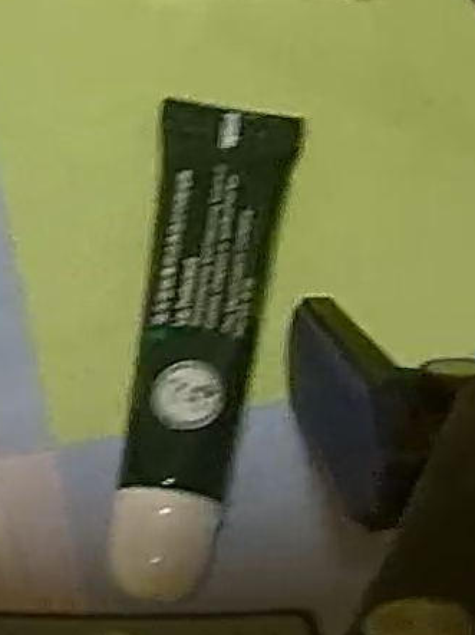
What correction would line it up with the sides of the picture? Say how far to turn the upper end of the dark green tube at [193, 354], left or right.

Turn it left by 9°.

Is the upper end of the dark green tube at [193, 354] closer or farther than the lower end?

Farther.

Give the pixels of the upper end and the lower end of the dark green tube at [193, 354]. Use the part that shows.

[229, 106] and [153, 600]

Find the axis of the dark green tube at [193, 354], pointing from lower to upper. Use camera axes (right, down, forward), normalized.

[0.12, -0.94, 0.32]

